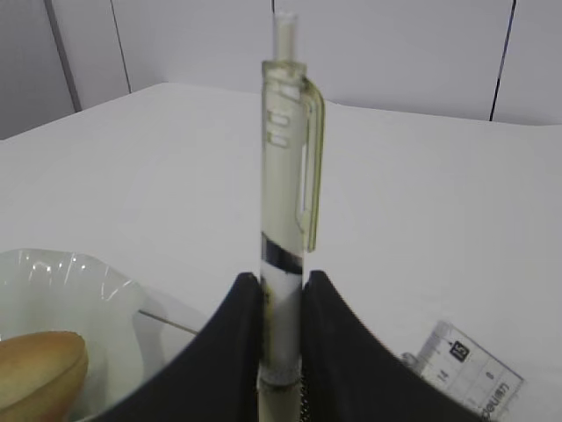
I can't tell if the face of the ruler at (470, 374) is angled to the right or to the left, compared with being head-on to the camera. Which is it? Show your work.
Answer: Normal (right, down, forward): [-0.62, -0.13, -0.77]
Result: left
